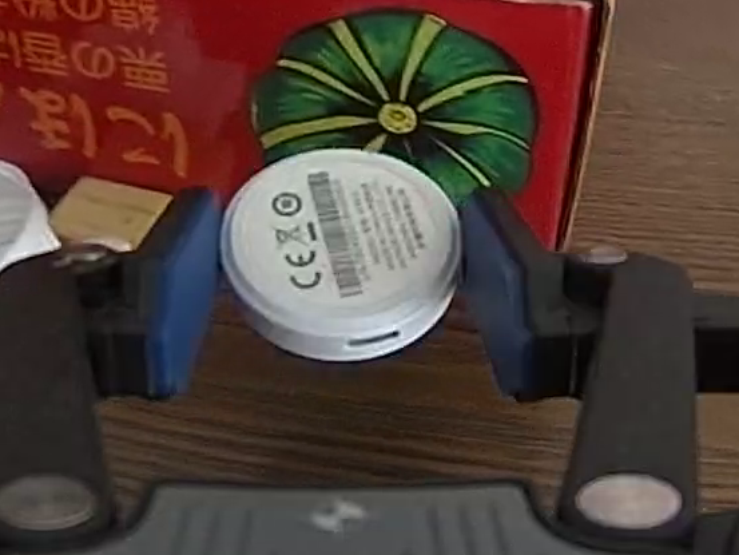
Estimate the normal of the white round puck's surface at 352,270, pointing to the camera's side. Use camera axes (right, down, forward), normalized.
x=-0.02, y=-0.65, z=-0.76
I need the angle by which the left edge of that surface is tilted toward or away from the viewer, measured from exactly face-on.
Away from the viewer by 2 deg.
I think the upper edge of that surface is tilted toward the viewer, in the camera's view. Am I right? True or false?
False.
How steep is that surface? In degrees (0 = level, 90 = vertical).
7 deg.
